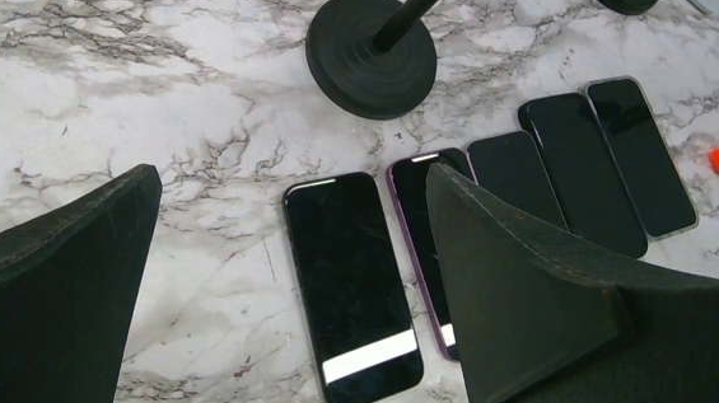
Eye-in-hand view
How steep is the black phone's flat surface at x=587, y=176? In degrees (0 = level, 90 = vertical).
1 degree
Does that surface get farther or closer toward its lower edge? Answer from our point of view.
Closer
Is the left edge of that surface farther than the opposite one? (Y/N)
N
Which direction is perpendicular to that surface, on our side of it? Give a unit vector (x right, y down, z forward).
(0.37, -0.18, -0.91)
